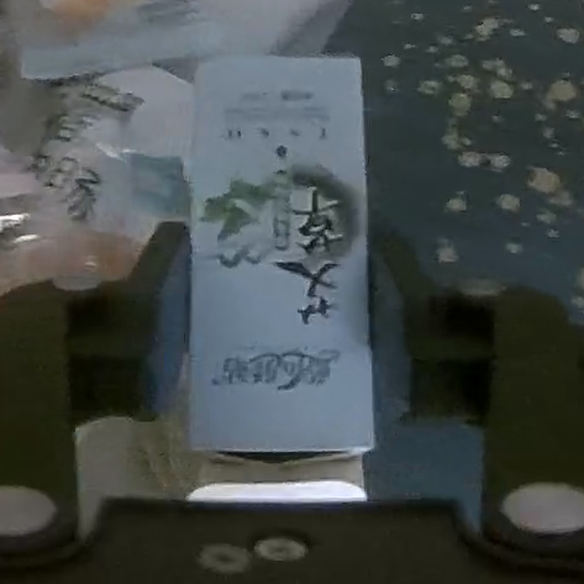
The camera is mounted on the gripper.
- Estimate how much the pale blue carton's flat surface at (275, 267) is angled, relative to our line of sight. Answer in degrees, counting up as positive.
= 14
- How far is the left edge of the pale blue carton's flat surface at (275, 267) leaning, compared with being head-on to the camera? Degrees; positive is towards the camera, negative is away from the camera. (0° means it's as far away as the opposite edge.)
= -3
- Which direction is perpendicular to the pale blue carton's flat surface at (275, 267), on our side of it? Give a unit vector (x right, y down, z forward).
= (-0.04, -0.22, -0.97)
